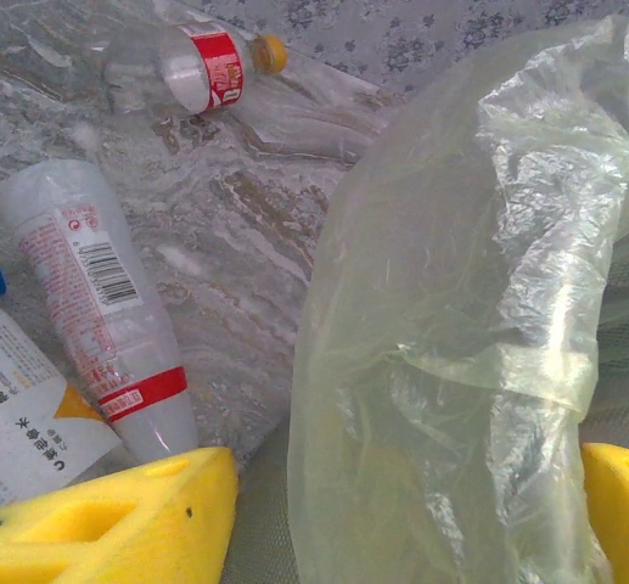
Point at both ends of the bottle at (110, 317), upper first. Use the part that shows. (43, 162) and (173, 459)
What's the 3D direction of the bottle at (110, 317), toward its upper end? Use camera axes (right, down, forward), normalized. [-0.39, -0.92, 0.04]
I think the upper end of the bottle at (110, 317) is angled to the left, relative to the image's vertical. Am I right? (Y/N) Y
